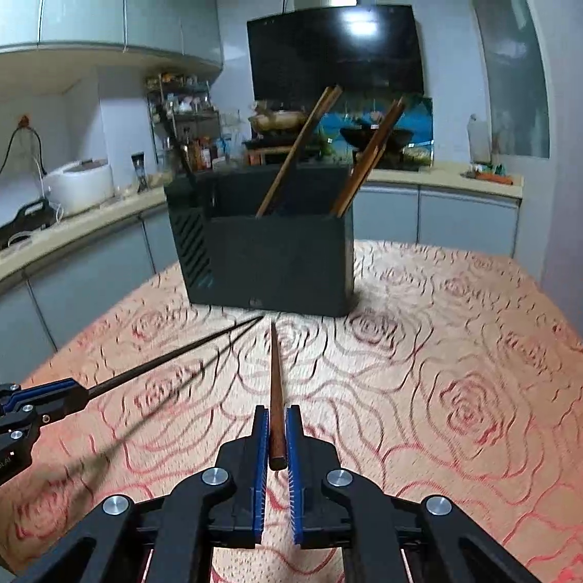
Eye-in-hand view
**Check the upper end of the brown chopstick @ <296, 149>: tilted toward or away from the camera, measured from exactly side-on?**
toward

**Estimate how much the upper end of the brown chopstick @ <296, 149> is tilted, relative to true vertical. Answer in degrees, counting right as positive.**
33

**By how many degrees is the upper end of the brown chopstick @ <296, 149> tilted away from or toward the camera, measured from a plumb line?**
toward by 10 deg

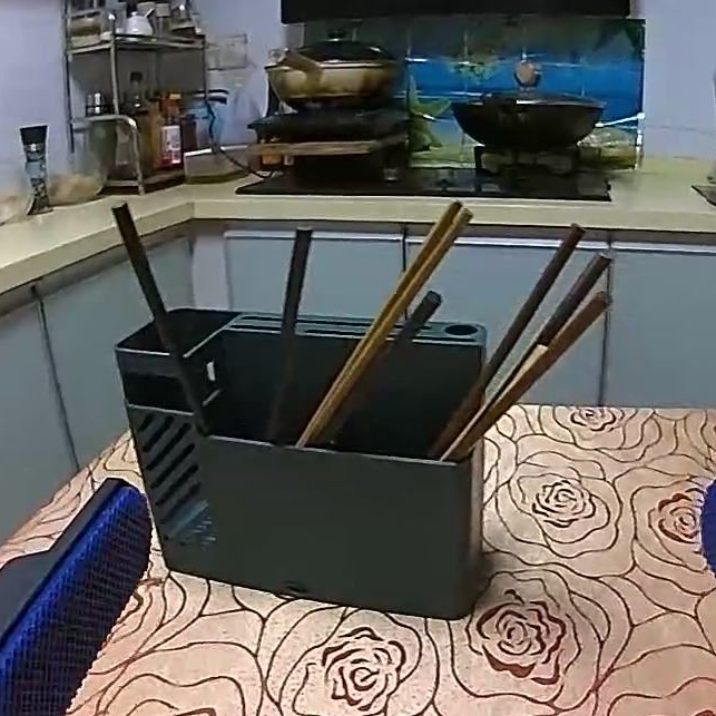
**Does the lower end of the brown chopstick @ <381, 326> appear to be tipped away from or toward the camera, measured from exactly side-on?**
away

